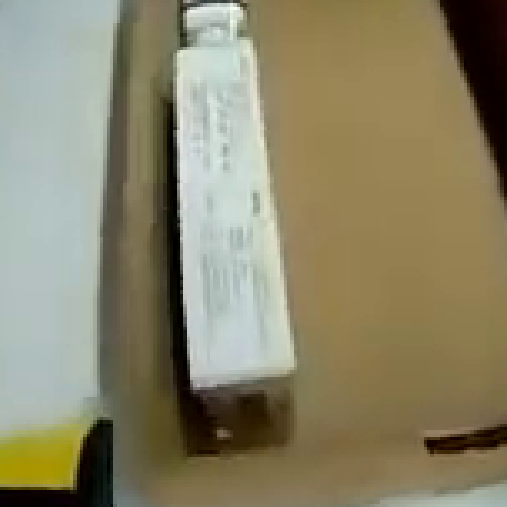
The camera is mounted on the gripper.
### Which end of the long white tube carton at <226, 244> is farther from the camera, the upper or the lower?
the upper end

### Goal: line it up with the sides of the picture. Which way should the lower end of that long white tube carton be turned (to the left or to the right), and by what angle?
turn it to the left by 5°

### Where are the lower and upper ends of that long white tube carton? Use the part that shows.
<248, 444> and <211, 42>

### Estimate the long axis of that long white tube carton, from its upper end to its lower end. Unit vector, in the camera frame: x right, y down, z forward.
[0.10, 0.89, -0.44]

